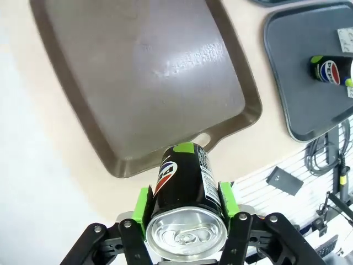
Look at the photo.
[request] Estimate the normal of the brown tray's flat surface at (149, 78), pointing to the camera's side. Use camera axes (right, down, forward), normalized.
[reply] [0.06, 0.32, -0.95]
